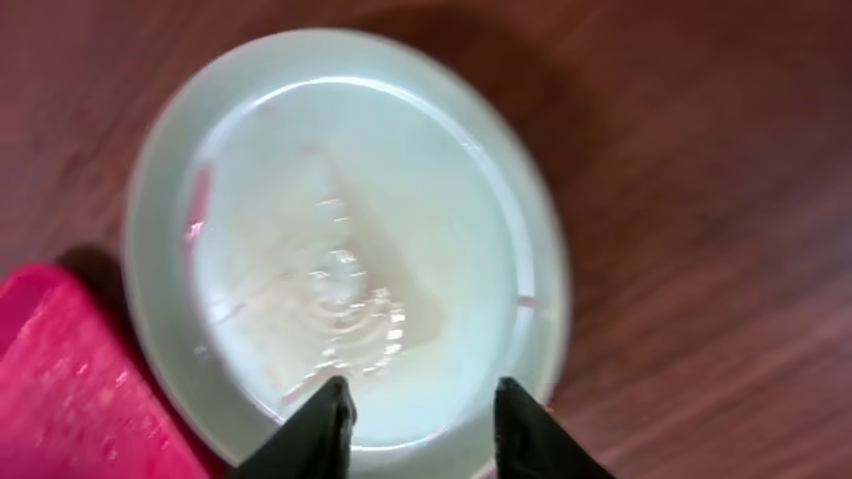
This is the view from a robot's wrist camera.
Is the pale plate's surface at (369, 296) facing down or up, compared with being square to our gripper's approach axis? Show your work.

Normal (right, down, forward): (-0.31, 0.11, -0.94)
Fingers: (0.00, -0.42, 0.91)
Result: up

